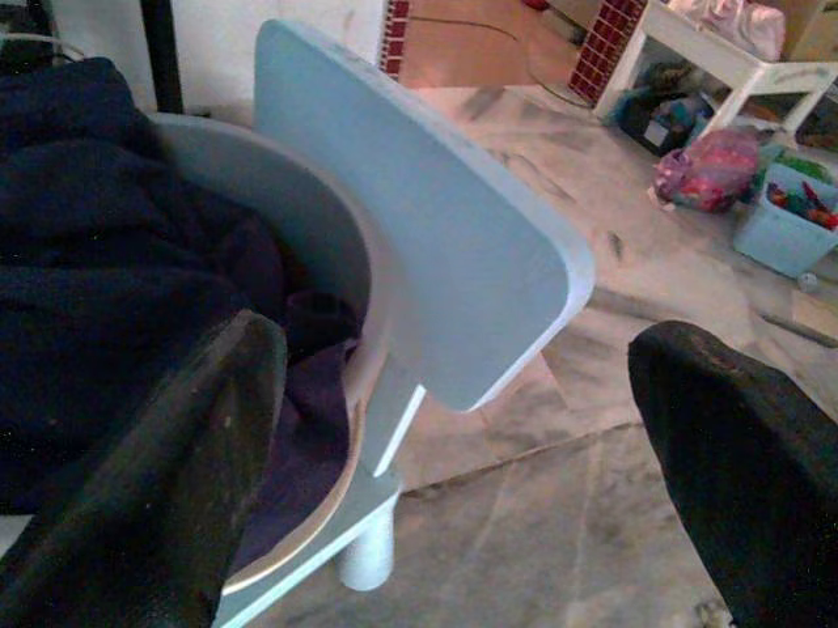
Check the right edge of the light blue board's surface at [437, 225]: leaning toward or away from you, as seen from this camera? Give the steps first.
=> Normal (right, down, forward): x=-0.70, y=0.28, z=-0.65
Result: toward me
